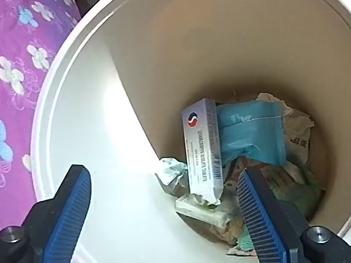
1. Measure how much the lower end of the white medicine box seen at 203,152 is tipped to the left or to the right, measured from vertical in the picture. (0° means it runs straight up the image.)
6° right.
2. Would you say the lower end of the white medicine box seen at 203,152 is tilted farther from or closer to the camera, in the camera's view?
Closer.
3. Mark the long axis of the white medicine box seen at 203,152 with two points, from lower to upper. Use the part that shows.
209,206 and 197,99
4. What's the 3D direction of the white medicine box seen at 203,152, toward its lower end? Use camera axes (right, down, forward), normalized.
[0.09, 0.96, -0.25]
